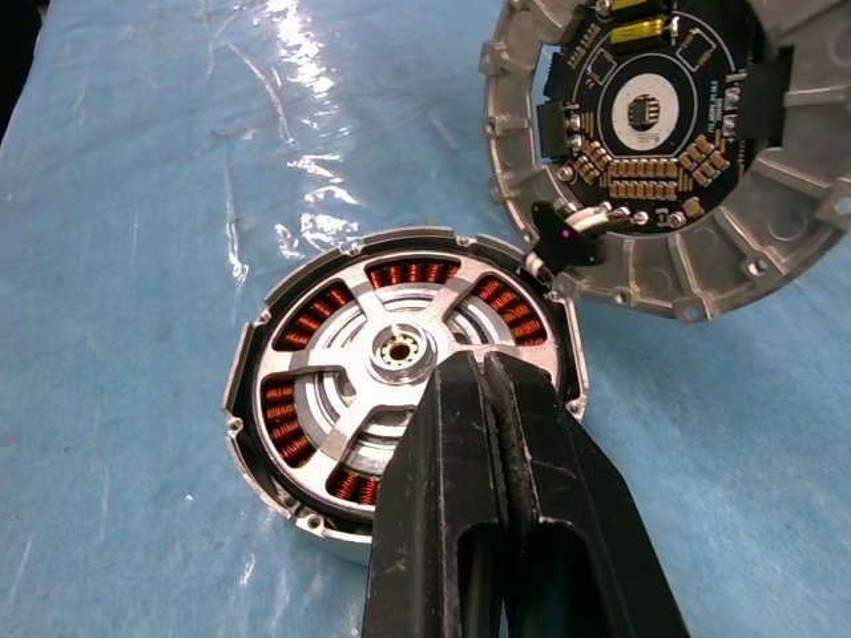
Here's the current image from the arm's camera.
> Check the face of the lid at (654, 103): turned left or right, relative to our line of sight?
Left.
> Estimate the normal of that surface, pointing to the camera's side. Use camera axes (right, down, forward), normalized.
x=-0.83, y=0.18, z=-0.53
